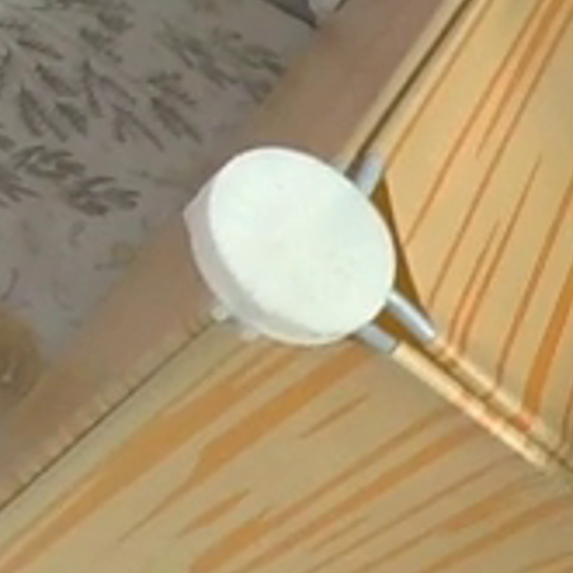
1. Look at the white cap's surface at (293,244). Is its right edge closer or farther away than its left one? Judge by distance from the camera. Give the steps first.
Normal (right, down, forward): x=0.46, y=-0.39, z=-0.79
Result: Farther away.
